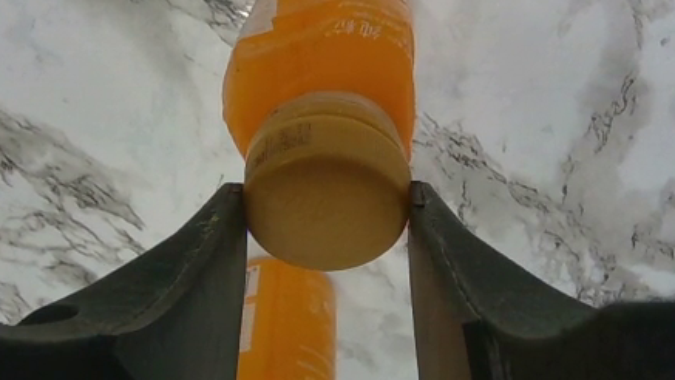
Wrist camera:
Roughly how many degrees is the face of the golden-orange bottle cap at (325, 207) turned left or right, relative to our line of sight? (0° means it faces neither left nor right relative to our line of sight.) left by 1°
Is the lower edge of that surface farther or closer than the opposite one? farther
